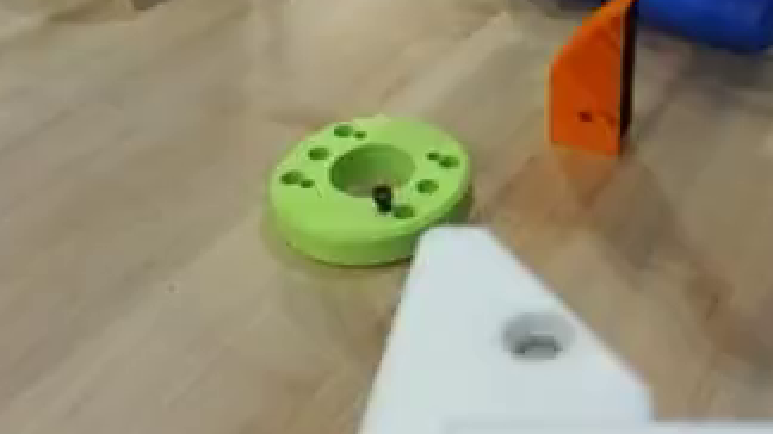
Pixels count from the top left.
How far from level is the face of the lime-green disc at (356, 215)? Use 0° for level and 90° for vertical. 1°.
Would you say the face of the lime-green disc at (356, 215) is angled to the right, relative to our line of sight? No.
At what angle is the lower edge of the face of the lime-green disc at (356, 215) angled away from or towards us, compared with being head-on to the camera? Towards by 48°.
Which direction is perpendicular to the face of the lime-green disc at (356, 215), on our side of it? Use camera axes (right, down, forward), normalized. (-0.12, -0.73, -0.67)
